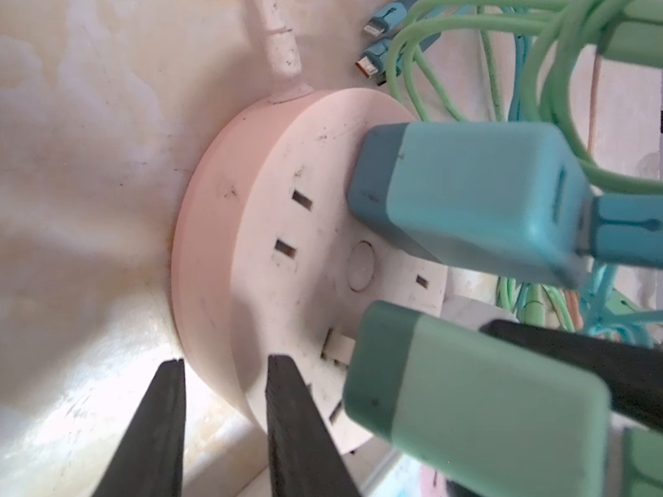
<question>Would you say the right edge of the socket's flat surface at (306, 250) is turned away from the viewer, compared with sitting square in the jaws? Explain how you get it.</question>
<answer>Normal (right, down, forward): x=0.75, y=0.20, z=-0.64
Line between the fingertips: x=0.97, y=-0.03, z=0.25
Result: Yes</answer>
